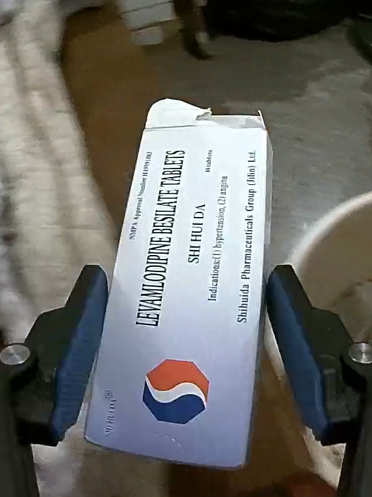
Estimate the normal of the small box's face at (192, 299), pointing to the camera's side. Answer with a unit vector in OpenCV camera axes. [-0.19, -0.36, -0.91]
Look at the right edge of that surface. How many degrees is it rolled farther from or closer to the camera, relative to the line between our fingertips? 12 degrees closer
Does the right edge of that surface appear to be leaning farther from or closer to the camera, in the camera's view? Closer
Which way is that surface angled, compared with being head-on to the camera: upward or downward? Up
